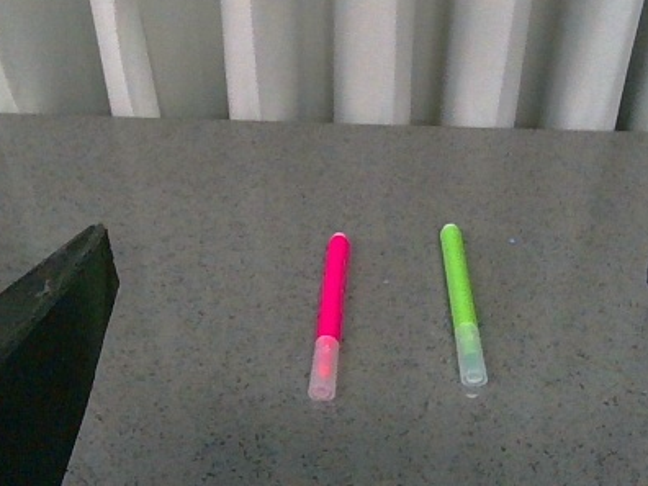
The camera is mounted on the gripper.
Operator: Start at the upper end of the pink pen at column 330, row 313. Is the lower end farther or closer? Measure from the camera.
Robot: Closer.
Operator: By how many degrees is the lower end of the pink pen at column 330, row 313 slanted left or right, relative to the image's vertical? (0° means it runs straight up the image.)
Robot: Left by 7°.
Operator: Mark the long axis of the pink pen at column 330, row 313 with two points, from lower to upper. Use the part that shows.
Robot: column 320, row 400 and column 340, row 232
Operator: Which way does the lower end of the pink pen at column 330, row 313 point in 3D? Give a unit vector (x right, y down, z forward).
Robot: (-0.10, 0.68, -0.73)
